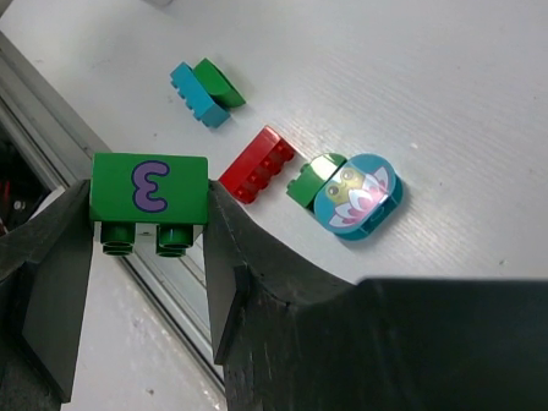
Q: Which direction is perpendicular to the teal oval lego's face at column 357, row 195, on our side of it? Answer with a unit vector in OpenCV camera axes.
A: x=-0.37, y=-0.21, z=-0.91
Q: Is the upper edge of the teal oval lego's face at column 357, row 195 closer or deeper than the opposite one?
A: Deeper
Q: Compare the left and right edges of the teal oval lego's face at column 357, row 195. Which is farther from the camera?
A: Left
